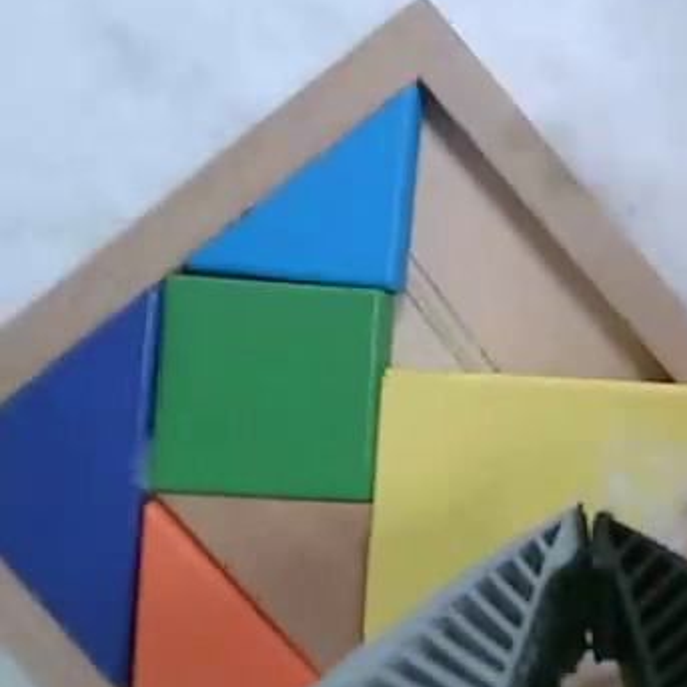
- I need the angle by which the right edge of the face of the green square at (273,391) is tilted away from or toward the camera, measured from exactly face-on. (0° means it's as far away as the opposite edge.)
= toward the camera by 19°
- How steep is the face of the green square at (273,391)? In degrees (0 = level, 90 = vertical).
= 1°
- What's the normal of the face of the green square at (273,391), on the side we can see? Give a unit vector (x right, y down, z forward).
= x=-0.26, y=-0.05, z=-0.97
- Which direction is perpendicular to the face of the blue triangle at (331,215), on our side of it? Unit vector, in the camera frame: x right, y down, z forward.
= x=-0.26, y=-0.06, z=-0.96
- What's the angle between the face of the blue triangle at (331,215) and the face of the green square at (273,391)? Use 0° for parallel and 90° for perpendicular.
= 1°
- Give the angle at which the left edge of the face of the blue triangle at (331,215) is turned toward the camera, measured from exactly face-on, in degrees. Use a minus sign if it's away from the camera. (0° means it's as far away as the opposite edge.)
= -16
